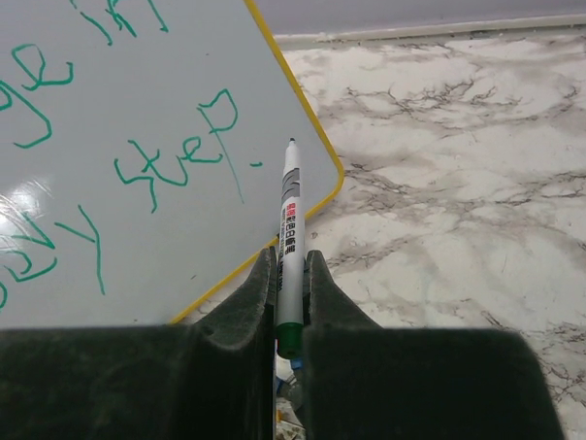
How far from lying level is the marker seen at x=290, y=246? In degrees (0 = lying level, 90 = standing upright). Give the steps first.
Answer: Ends: lower x=290, y=358; upper x=291, y=138
Axis, upper to lower (right, down, forward): x=0.00, y=0.57, z=-0.82
Up: x=-0.29, y=-0.47, z=-0.83
Result: 24 degrees
